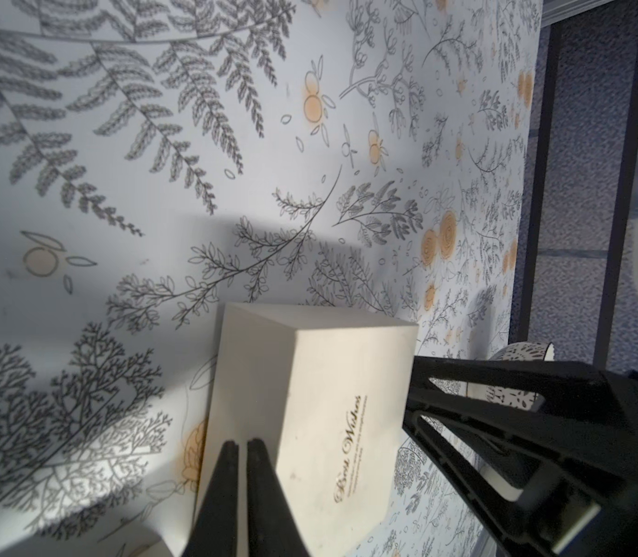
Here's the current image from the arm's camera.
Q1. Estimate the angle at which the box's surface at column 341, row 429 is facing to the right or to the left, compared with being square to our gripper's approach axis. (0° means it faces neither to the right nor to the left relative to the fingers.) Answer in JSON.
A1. {"direction": "right", "degrees": 39}

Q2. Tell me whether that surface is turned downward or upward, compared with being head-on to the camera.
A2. down

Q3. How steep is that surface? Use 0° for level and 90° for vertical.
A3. 3°

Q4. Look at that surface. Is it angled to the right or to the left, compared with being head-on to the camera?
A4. right

